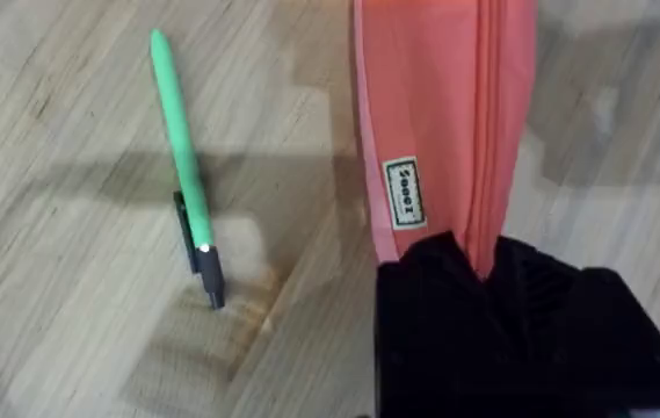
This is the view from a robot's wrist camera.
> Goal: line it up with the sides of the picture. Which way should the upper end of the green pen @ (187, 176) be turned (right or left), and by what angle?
turn it 11 deg right
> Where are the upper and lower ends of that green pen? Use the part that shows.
(157, 29) and (214, 309)
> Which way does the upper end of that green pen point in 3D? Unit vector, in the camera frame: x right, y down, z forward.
x=-0.19, y=-0.98, z=0.00
